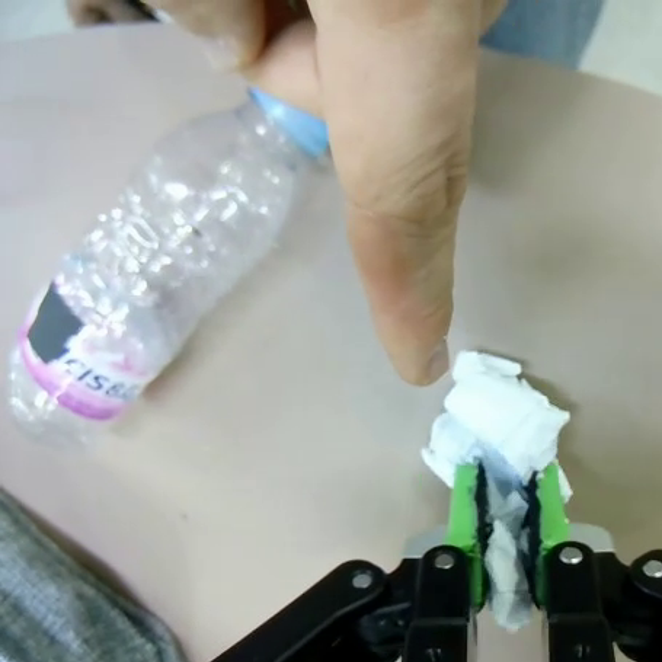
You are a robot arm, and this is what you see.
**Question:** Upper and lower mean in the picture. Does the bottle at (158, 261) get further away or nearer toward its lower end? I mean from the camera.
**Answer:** Further away.

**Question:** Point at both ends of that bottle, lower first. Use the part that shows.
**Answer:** (31, 434) and (309, 108)

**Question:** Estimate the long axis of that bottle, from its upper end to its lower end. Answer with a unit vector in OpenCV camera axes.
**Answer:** (-0.71, 0.70, 0.13)

